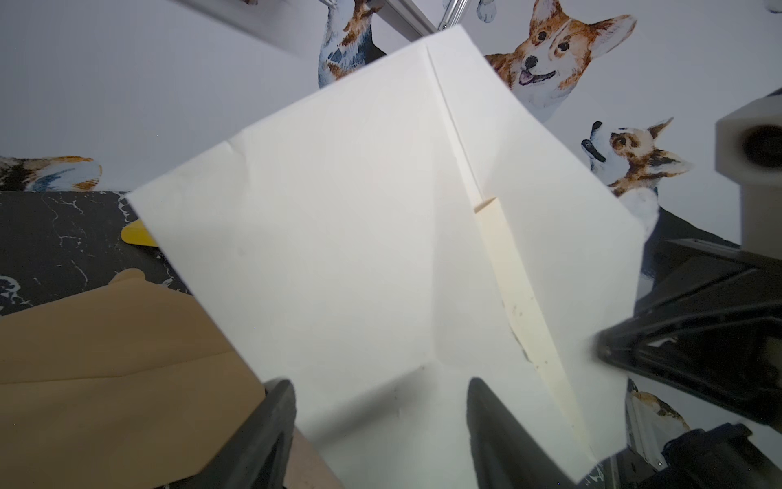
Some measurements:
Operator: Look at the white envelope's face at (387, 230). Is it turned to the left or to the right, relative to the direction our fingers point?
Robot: Right.
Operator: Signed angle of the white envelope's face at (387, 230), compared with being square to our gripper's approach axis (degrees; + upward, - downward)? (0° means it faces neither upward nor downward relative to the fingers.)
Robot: 27
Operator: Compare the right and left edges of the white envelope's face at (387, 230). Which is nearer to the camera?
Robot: Left.
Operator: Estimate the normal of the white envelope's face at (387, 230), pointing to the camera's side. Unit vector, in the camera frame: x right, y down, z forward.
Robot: x=0.27, y=0.01, z=-0.96
